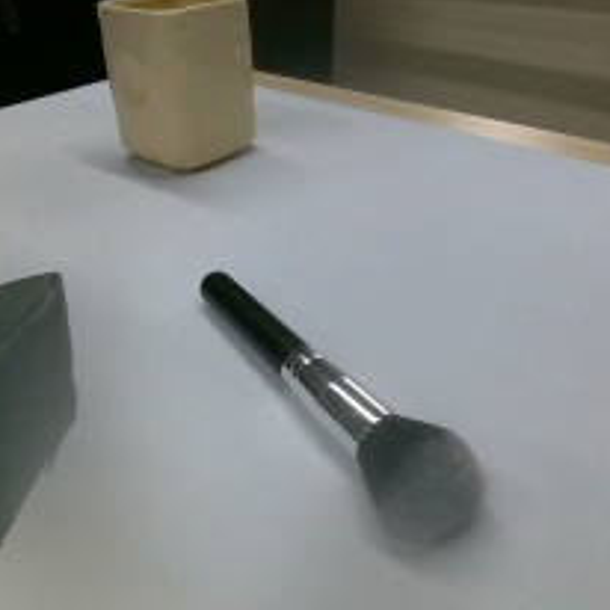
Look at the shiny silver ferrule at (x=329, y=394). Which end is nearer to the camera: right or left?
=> the right end
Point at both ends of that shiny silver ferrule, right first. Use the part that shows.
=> (x=371, y=434) and (x=288, y=356)
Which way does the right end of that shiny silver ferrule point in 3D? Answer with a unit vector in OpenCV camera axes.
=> [0.55, 0.44, -0.71]
